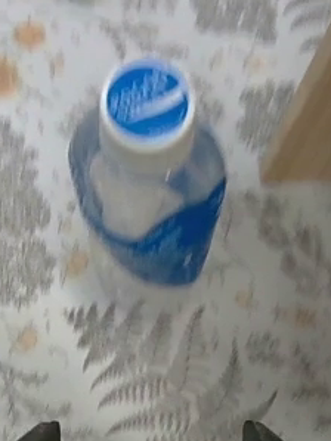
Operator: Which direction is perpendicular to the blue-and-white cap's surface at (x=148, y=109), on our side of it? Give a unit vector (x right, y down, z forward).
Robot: (0.07, -0.32, -0.94)
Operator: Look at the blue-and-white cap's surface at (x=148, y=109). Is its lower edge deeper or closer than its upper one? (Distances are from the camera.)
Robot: closer
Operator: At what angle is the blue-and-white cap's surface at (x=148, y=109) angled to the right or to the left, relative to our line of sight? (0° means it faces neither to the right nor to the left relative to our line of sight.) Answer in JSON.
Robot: {"direction": "right", "degrees": 3}
